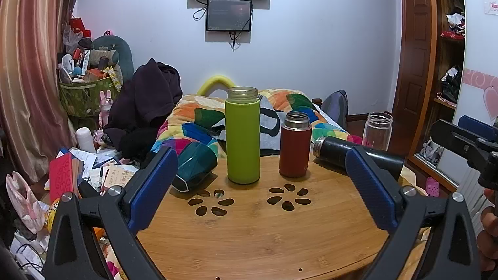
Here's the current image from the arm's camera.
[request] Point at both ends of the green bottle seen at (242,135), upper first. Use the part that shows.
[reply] (241,86) and (245,184)
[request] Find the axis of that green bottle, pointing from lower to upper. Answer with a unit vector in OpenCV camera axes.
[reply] x=-0.03, y=-0.91, z=-0.41
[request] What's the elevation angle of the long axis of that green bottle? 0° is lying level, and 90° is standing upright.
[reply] 88°
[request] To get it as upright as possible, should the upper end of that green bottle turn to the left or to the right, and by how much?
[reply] Turn it 2° right
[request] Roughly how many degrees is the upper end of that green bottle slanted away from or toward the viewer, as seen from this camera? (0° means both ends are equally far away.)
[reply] 24° toward
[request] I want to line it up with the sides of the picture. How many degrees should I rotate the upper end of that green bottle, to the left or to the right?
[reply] Turn it 3° right
